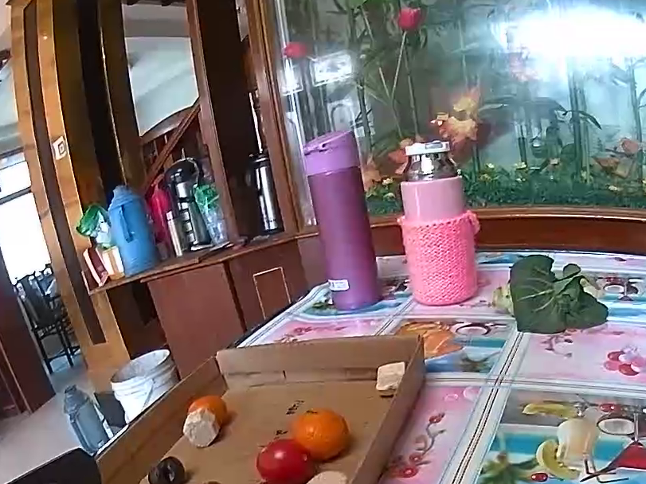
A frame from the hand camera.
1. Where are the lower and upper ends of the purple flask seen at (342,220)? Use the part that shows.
(359,308) and (327,133)
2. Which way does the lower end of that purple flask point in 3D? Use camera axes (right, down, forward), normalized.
x=0.21, y=0.97, z=0.13
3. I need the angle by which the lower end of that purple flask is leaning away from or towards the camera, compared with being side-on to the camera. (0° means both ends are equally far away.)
Away by 5 degrees
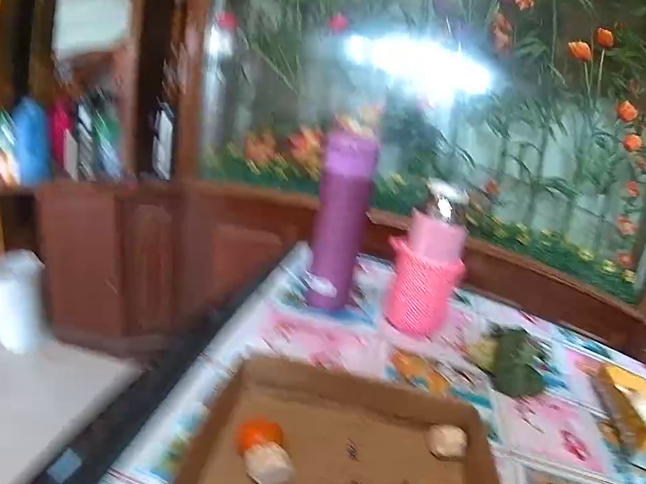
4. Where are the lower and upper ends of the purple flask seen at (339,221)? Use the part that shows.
(324,310) and (352,132)
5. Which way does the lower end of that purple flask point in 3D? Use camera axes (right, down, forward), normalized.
x=-0.16, y=0.95, z=0.25
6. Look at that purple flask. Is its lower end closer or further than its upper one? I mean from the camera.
Further
